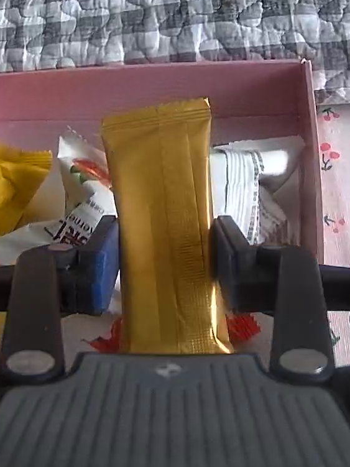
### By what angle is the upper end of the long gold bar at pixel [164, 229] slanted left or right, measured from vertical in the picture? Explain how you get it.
Ends: upper [158, 99]; lower [170, 357]
Result: Left by 3 deg

